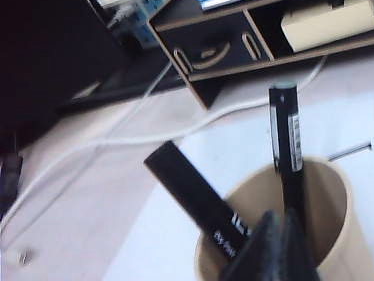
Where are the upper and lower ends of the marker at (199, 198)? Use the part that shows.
(157, 149) and (242, 249)
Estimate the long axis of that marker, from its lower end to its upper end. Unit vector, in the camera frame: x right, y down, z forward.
x=-0.64, y=-0.77, z=0.00
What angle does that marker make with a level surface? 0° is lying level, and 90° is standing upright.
61°.
